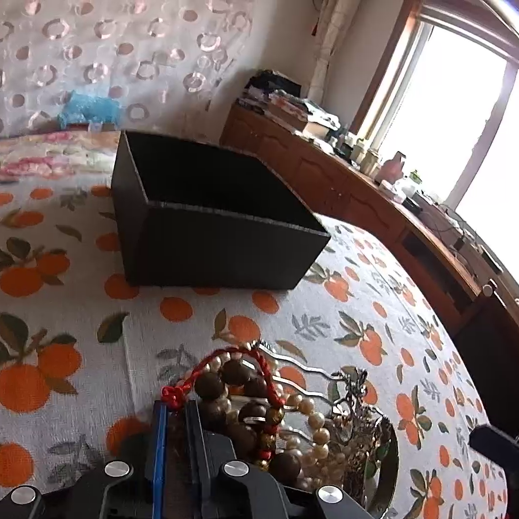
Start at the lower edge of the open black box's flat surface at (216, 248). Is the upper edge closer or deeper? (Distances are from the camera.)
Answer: Closer.
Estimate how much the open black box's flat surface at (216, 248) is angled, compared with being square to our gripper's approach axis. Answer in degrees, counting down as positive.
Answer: 42
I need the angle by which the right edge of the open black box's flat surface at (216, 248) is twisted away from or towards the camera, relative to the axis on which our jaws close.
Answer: 13 deg away.
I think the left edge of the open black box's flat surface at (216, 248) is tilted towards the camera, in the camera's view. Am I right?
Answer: Yes.
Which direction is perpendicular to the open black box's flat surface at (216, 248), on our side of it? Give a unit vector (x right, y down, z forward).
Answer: x=0.39, y=0.68, z=-0.62
